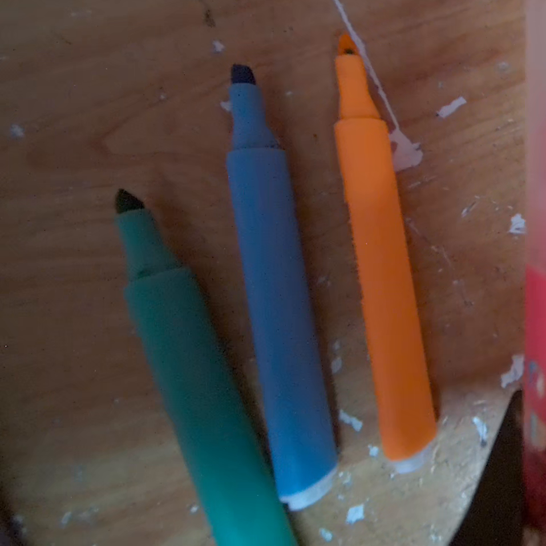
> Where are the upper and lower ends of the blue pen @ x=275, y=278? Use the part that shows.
x=241, y=65 and x=310, y=504
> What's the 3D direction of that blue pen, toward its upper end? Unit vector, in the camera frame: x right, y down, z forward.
x=-0.19, y=-0.98, z=-0.03
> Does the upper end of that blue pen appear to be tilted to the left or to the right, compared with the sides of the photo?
To the left
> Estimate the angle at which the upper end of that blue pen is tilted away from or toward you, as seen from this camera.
Toward me by 3 degrees
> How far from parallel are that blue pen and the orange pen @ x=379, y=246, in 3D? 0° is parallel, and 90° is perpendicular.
1 degree
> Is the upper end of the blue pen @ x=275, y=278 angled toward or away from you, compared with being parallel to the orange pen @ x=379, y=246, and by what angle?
Toward me by 1 degree
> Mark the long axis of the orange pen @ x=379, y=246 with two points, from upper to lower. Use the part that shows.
x=346, y=34 and x=414, y=469
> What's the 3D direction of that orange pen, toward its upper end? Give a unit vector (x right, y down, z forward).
x=-0.18, y=-0.98, z=-0.02
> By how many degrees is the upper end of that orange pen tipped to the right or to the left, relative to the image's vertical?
To the left by 9 degrees
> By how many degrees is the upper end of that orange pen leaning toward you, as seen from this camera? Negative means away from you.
1
